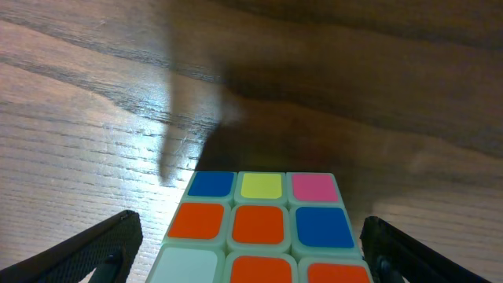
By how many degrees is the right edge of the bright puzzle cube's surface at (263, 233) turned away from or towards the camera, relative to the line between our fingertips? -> 2° towards the camera
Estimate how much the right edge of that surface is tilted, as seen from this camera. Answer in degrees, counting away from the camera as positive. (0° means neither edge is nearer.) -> 0
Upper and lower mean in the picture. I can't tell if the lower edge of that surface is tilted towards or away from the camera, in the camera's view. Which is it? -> Towards the camera
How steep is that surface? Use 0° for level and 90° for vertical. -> 86°
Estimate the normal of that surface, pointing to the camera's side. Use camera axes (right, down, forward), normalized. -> [-0.04, -0.85, -0.53]
